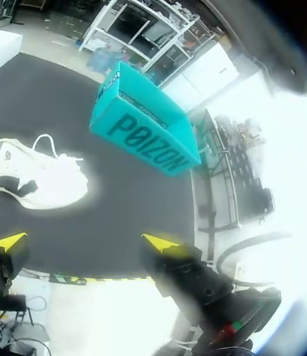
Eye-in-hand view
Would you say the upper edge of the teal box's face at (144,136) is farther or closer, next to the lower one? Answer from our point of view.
Closer.
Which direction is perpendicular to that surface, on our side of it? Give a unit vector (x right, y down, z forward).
[0.00, 0.87, -0.49]
